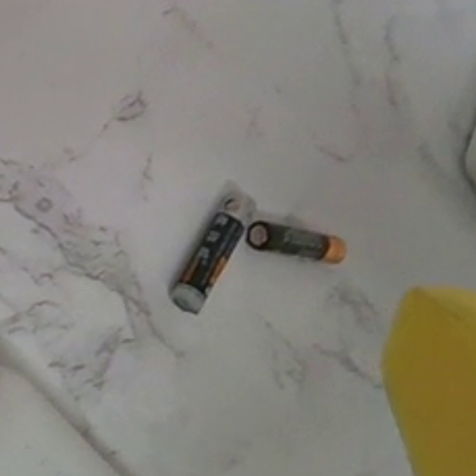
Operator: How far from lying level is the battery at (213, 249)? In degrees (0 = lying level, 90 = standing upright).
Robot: 1°
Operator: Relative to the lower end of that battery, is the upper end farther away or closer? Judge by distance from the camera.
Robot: farther away
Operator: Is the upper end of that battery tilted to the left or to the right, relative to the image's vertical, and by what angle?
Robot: to the right by 29°
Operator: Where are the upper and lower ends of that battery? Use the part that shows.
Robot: (245, 192) and (180, 307)
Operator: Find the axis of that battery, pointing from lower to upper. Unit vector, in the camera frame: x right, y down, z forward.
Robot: [0.42, -0.77, 0.48]
